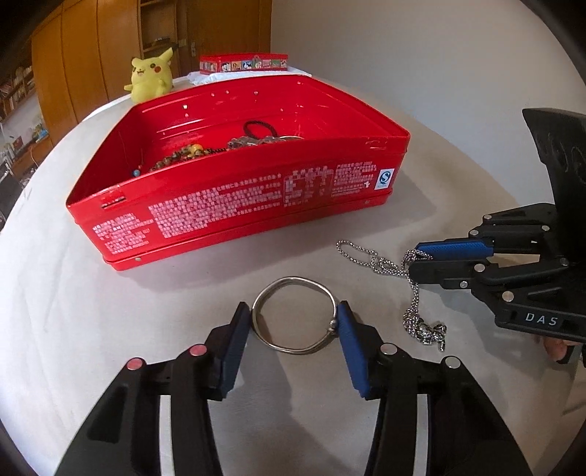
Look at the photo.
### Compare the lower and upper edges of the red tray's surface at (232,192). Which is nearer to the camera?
Upper

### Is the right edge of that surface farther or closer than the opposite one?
Farther

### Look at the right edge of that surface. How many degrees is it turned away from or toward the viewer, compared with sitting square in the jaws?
20 degrees away

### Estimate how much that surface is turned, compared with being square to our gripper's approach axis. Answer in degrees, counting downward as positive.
37

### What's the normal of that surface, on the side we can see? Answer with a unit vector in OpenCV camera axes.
(0.35, 0.72, -0.60)

